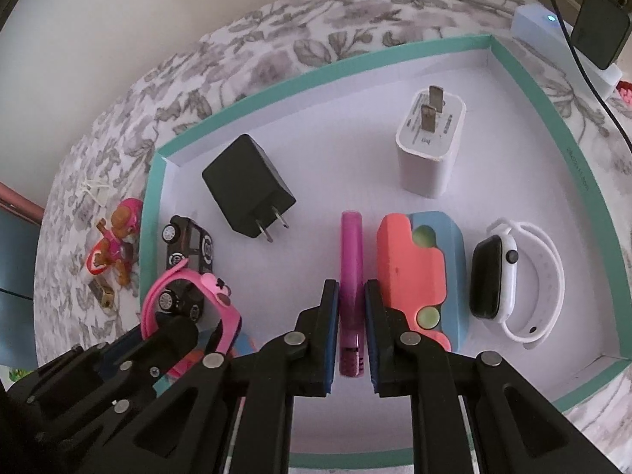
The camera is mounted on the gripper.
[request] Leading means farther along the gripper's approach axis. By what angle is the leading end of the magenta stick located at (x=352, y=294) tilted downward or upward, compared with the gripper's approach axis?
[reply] Up by 57 degrees.
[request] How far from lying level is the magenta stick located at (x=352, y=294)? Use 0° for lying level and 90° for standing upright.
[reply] 0 degrees.
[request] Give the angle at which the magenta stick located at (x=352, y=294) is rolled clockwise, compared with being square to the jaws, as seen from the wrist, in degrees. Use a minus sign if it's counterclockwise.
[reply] 1
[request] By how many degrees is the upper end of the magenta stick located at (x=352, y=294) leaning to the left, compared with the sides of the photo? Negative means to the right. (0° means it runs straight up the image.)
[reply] -1
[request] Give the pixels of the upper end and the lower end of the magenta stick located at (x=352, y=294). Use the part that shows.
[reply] (x=352, y=210) and (x=351, y=377)
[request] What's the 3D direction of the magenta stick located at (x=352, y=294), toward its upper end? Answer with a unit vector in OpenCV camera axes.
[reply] (0.05, -0.97, 0.24)
